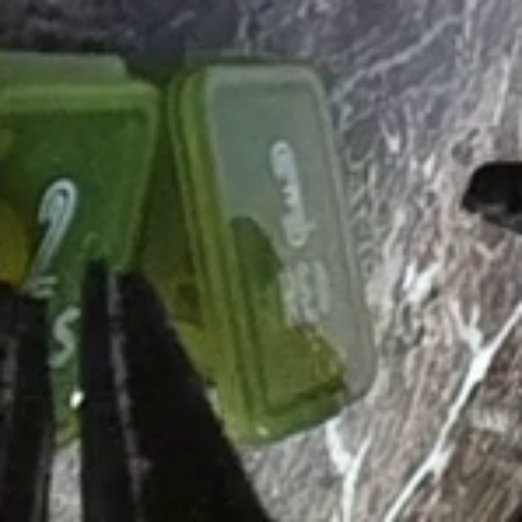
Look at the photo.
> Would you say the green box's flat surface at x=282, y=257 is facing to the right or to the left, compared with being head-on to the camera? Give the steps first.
Normal (right, down, forward): x=0.83, y=-0.06, z=-0.56
Result: to the right
